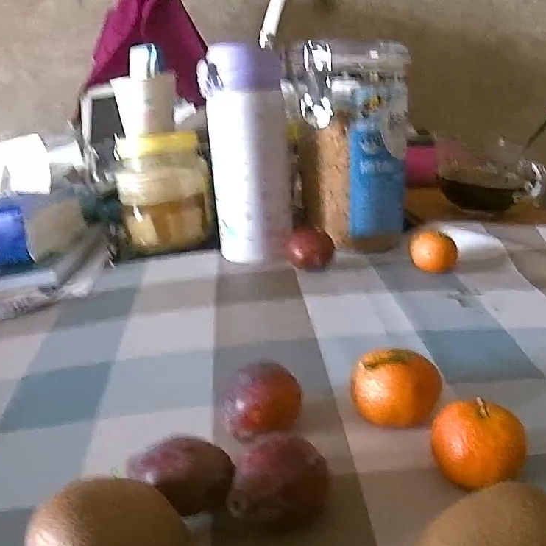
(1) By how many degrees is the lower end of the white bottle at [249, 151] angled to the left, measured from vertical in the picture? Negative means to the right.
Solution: -4
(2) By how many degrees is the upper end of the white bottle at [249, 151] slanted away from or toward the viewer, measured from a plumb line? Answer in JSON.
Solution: {"direction": "away", "degrees": 2}
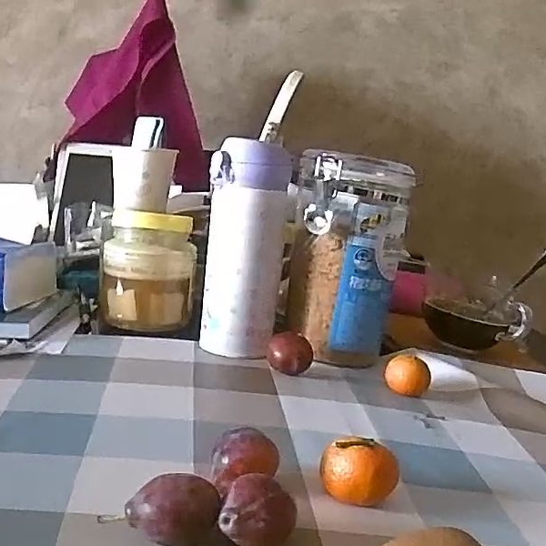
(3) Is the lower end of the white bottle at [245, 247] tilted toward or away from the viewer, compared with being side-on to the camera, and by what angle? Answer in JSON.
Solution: {"direction": "away", "degrees": 6}
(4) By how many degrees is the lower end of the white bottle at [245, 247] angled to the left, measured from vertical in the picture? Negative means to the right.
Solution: 5
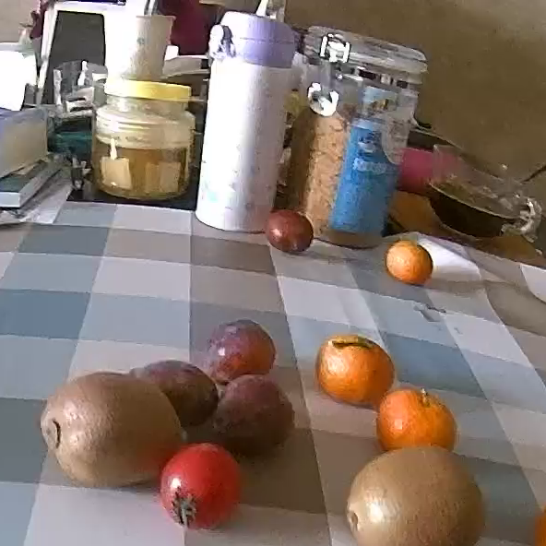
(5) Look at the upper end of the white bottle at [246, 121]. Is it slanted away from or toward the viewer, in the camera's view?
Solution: Toward.
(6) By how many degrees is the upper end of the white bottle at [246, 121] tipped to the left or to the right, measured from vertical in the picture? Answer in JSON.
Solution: {"direction": "right", "degrees": 8}
